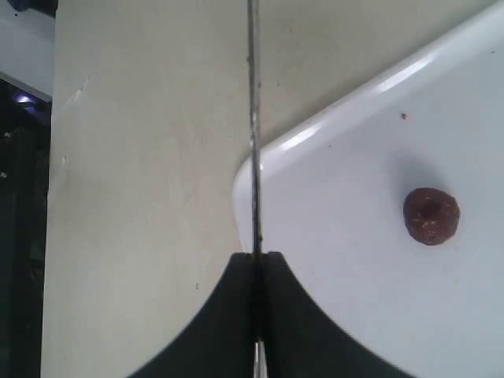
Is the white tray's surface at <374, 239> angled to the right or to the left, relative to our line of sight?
left
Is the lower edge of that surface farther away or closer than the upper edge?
closer
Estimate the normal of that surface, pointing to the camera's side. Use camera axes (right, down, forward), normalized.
[-0.55, -0.34, -0.76]
